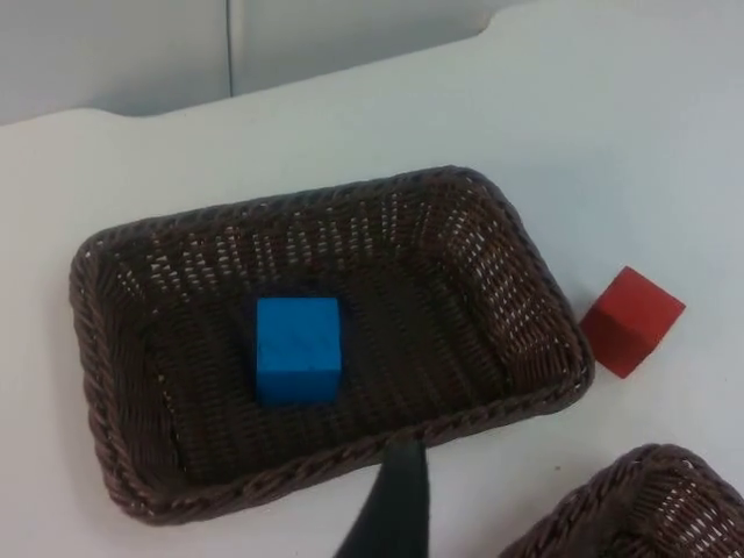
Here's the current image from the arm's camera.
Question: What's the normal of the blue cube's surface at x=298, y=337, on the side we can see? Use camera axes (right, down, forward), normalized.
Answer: (0.14, -0.52, -0.84)

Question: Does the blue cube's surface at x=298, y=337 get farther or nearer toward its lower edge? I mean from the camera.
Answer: Nearer

